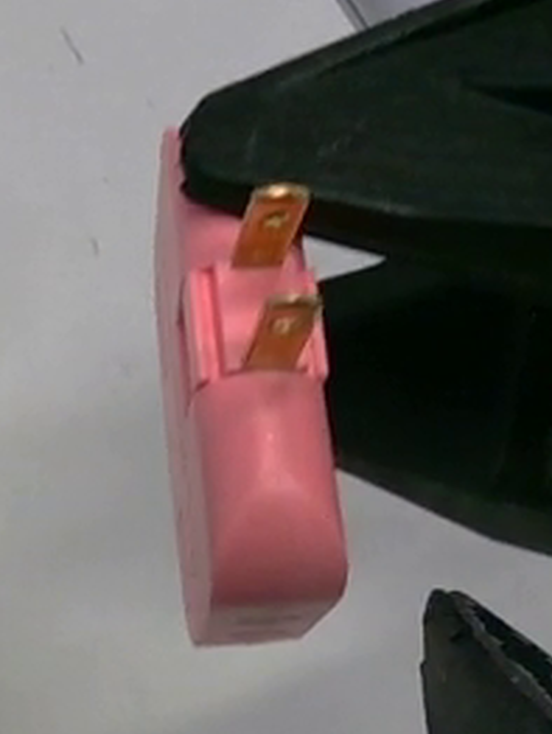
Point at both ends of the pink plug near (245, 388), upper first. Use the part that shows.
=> (220, 128) and (270, 641)
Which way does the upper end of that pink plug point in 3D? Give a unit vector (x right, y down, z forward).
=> (-0.10, -0.97, 0.23)
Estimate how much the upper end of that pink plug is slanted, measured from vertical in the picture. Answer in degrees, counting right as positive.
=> -5
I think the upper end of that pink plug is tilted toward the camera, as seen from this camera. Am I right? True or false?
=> False
